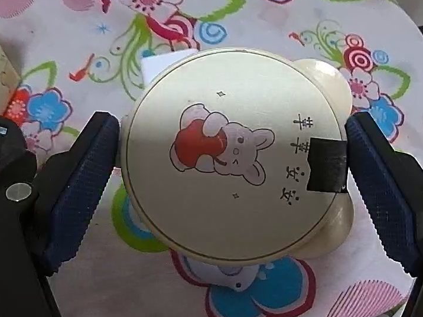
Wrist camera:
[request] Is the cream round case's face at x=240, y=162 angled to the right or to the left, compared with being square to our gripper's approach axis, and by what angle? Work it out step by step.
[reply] Normal (right, down, forward): [-0.06, -0.14, -0.99]
Fingers: [0.05, -0.59, 0.81]
Result: 1 deg left
